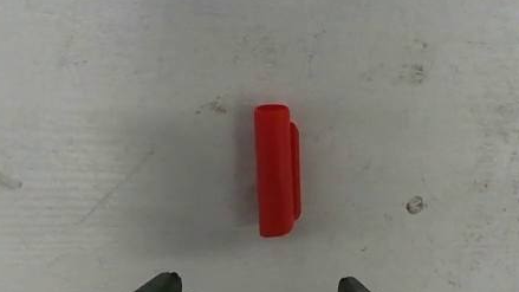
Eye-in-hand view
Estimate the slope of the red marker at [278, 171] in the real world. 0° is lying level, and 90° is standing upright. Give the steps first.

Ends: lower [281, 236]; upper [274, 104]
Axis, upper to lower (right, down, forward): x=0.06, y=0.97, z=0.25
Up: x=0.10, y=0.29, z=-0.95
Result: 3°

